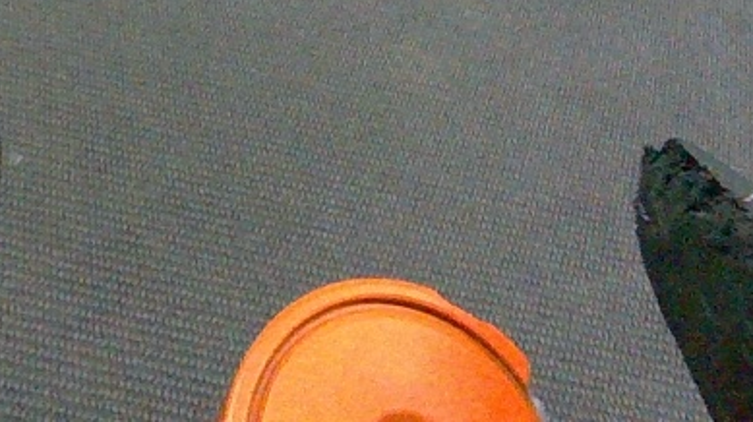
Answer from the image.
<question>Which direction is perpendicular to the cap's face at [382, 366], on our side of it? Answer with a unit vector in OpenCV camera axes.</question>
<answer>x=0.29, y=-0.49, z=-0.82</answer>
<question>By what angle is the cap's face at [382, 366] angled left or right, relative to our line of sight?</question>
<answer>Right by 18 deg.</answer>
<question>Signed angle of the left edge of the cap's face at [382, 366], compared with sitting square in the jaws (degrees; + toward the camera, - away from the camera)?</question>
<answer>8</answer>
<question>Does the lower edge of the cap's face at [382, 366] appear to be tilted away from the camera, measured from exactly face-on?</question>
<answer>No.</answer>
